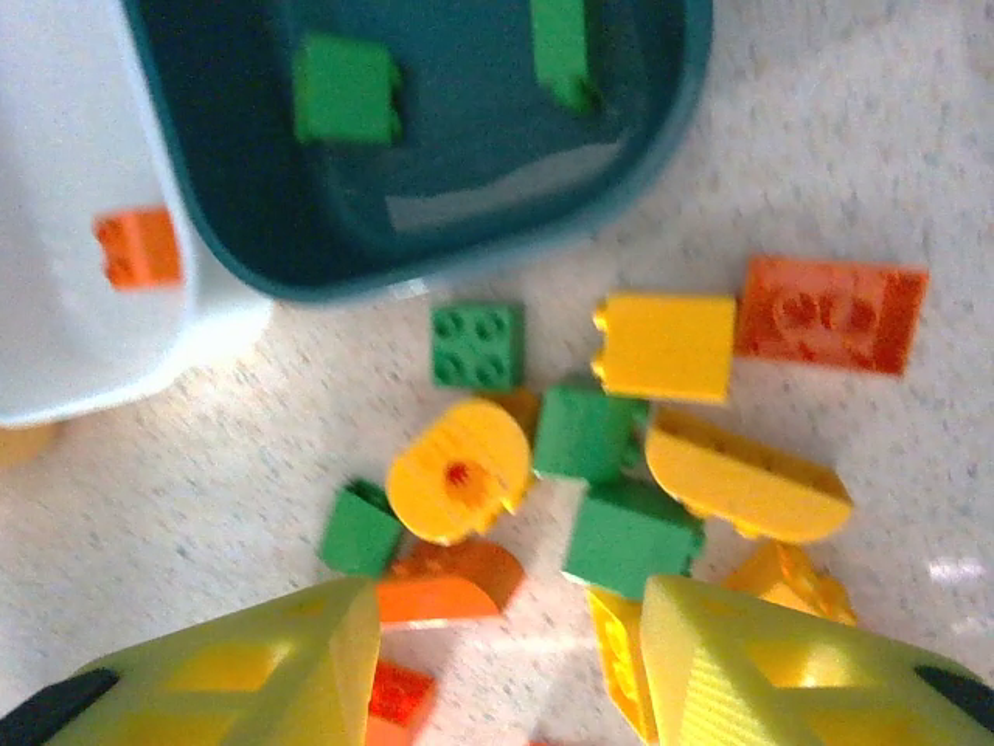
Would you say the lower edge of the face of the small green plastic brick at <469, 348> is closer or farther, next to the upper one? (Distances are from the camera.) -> Farther
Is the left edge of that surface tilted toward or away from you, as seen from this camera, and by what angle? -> 19 degrees away
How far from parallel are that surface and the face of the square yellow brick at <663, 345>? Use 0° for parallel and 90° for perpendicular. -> 3 degrees
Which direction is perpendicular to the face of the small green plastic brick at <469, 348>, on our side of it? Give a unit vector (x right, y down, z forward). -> [-0.28, 0.20, -0.94]
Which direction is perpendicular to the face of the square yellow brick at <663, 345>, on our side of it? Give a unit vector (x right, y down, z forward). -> [-0.33, 0.21, -0.92]
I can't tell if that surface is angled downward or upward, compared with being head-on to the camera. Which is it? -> Down
